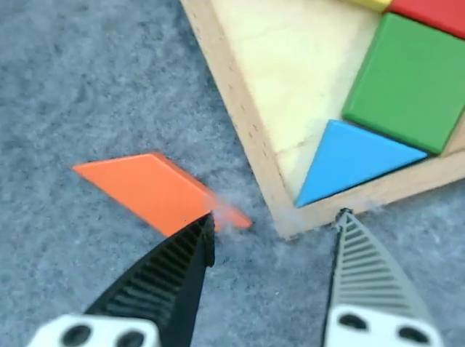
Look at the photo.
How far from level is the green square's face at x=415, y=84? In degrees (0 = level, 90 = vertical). 1°
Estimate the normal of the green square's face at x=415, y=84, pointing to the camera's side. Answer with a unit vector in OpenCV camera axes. [-0.18, 0.18, -0.97]
